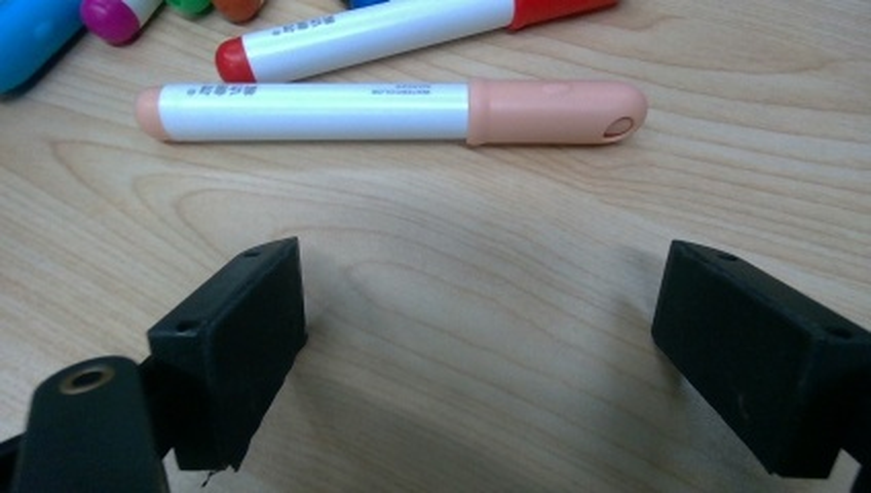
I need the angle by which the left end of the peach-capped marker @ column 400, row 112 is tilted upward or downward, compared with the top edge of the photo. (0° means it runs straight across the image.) 0°
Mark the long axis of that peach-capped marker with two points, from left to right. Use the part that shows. column 136, row 114 and column 644, row 113
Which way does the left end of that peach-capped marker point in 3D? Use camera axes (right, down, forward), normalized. x=-1.00, y=-0.01, z=0.04
